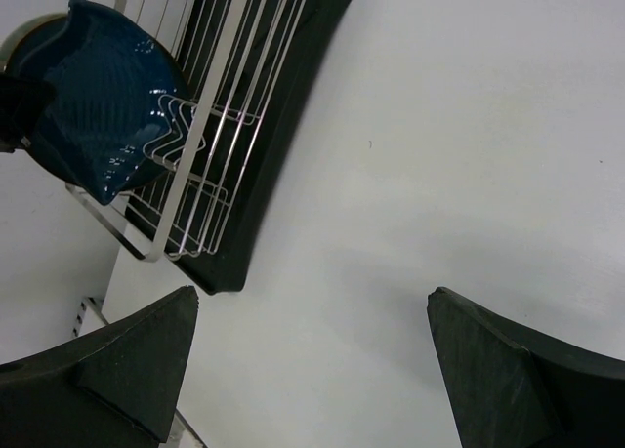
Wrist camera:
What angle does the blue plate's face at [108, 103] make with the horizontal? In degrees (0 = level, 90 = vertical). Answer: 66 deg
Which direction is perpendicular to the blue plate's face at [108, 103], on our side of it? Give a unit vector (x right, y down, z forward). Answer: [0.35, 0.26, -0.90]
